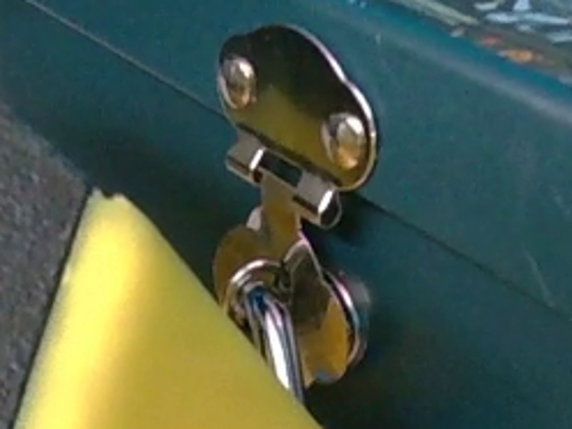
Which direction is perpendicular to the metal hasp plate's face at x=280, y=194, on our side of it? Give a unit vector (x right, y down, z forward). (-0.71, 0.28, -0.65)
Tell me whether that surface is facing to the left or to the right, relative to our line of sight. to the left
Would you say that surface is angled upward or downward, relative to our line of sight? downward
